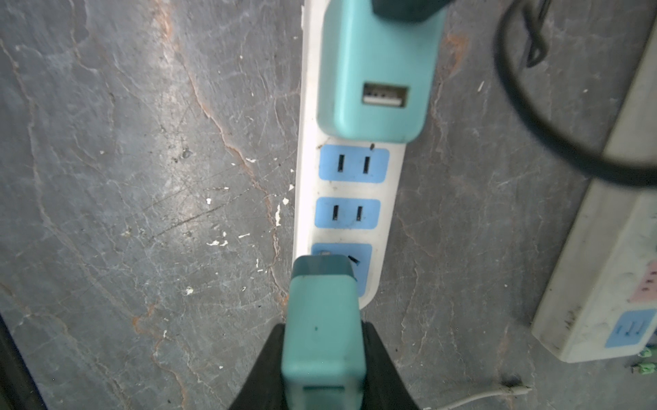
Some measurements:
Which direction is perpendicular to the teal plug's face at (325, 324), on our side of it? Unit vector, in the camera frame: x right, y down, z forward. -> x=0.00, y=-0.78, z=-0.62
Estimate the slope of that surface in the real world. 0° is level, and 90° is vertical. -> 72 degrees.
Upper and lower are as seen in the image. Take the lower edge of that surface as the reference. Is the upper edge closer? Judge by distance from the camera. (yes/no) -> No.
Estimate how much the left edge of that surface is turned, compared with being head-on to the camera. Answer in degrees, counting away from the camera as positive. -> 0
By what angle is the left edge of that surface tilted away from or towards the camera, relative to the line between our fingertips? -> Away by 1 degree.
